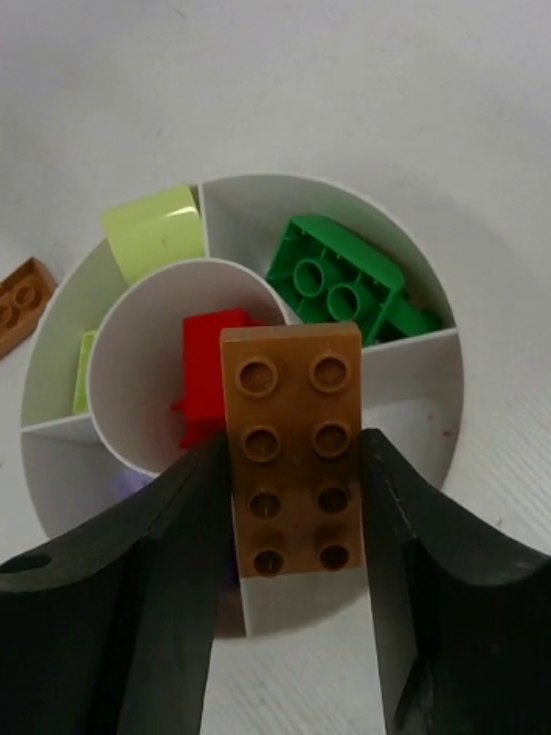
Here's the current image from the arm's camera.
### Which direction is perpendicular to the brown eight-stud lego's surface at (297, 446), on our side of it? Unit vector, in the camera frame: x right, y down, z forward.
(0.00, 0.24, -0.97)

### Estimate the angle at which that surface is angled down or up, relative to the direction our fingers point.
up by 36°

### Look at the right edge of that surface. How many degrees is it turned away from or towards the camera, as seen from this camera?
away by 2°

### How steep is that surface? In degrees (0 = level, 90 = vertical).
35°

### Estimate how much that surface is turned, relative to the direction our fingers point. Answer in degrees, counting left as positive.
-5

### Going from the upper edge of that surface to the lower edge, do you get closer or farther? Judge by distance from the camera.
farther

